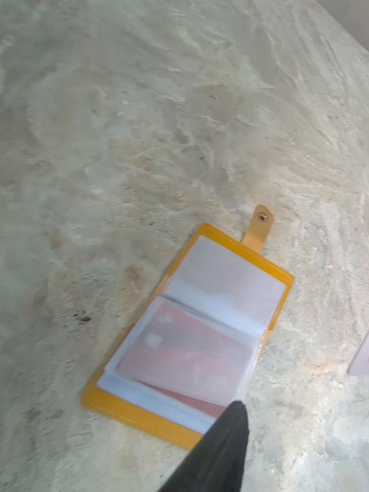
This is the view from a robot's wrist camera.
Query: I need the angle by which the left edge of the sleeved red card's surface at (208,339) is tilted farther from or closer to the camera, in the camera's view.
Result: Closer to the camera by 6 degrees
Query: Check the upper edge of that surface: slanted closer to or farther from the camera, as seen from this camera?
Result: Farther from the camera
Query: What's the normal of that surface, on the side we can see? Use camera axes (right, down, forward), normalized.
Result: x=0.05, y=-0.41, z=-0.91
